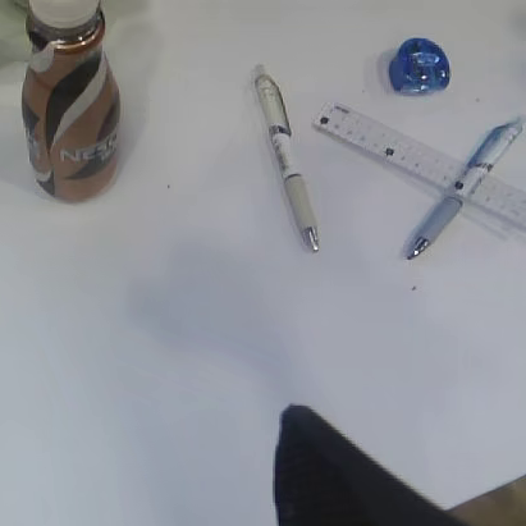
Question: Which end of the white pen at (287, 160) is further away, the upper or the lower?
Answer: Upper

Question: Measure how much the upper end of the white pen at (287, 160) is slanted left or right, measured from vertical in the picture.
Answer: Left by 16°

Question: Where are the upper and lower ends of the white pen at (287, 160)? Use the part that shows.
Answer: (260, 64) and (313, 252)

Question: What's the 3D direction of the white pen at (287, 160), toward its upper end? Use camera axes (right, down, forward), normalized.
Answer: [-0.23, -0.91, 0.33]

